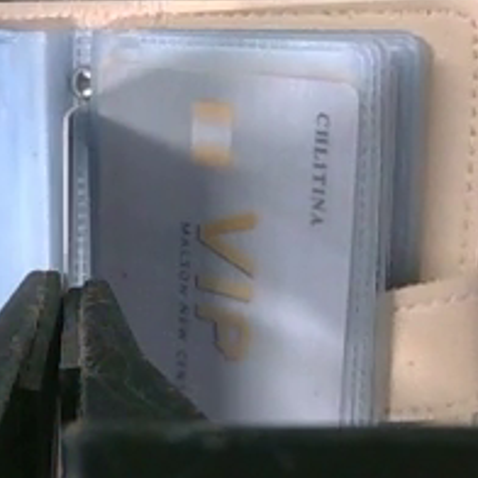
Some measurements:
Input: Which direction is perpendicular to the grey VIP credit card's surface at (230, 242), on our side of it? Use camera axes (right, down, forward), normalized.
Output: [-0.54, 0.22, -0.81]
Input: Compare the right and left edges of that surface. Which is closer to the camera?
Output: Right
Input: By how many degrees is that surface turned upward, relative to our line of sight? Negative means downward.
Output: -16
